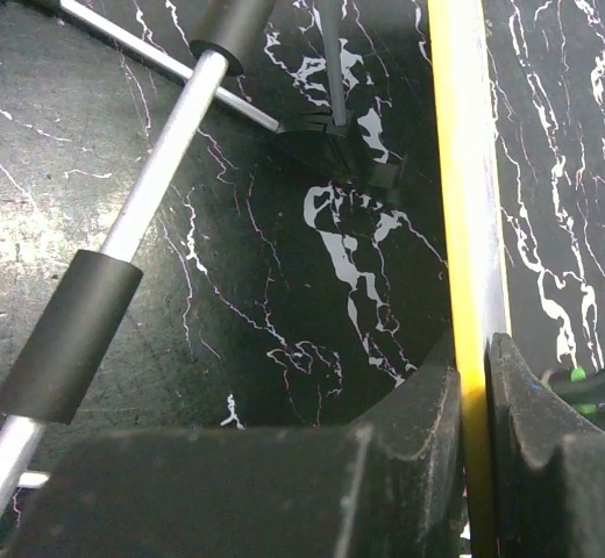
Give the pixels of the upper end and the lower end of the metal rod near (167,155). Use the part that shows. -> (220,54) and (115,258)
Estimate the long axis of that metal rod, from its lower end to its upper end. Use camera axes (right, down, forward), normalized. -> (0.31, -0.91, 0.26)
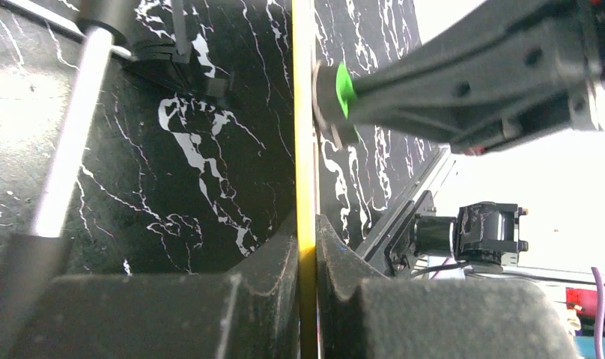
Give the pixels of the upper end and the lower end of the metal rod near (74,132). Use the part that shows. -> (103,29) and (44,237)
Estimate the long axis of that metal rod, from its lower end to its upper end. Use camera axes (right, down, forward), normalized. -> (0.11, -0.97, 0.23)
